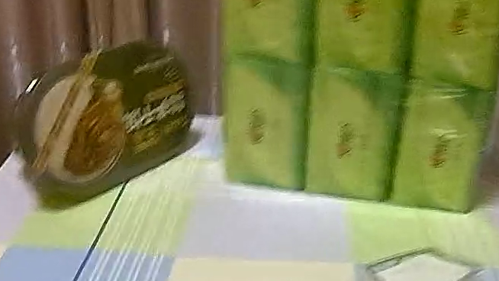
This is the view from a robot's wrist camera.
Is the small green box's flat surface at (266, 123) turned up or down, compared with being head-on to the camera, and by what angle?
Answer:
Down by 23°
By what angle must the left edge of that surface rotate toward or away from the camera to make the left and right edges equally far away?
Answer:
Turn it toward the camera by 11°
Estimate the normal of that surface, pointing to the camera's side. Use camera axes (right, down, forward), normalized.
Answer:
[-0.21, 0.41, -0.89]
